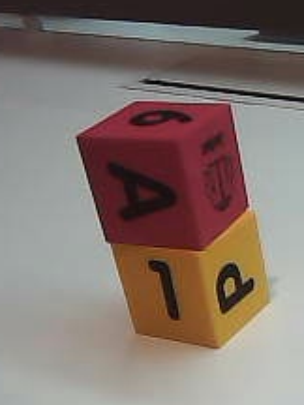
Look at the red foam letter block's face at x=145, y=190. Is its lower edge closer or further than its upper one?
Further

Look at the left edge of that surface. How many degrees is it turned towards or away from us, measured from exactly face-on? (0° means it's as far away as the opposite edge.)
Away from us by 35°

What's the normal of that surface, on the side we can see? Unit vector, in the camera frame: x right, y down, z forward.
x=-0.52, y=0.39, z=-0.76

